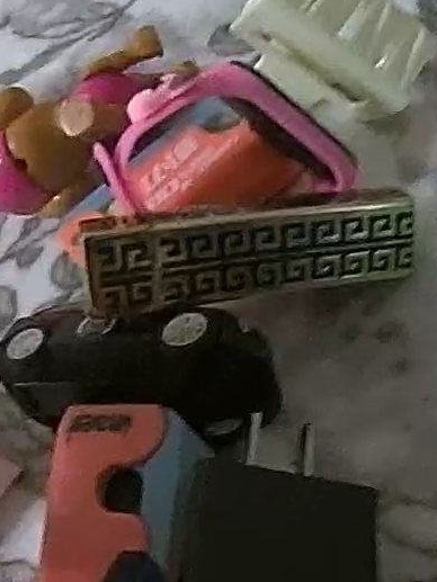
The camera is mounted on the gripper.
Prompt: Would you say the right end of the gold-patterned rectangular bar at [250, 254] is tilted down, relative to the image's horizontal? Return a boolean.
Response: false

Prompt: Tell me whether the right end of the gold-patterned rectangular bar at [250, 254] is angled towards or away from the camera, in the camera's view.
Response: away

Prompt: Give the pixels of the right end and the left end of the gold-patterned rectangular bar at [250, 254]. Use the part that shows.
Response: [418, 231] and [84, 282]

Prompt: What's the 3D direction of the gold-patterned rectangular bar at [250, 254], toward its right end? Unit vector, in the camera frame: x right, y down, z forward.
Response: (0.97, -0.16, 0.19)

